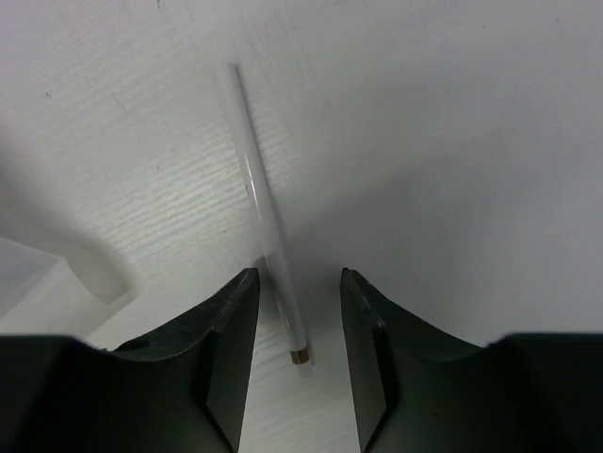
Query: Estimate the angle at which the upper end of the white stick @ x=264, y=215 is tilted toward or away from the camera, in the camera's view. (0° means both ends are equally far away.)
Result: 7° toward
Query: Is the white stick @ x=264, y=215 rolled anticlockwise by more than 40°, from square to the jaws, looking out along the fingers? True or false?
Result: false
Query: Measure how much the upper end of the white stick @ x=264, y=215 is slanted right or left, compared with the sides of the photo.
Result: 15° left
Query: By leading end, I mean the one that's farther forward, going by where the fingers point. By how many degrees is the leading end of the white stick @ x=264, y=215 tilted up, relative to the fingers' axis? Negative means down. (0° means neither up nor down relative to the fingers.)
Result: 50
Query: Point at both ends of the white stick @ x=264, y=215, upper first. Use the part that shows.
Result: x=224, y=64 and x=304, y=362
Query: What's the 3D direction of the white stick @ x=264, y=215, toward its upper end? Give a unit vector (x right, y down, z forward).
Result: [-0.25, -0.96, -0.16]
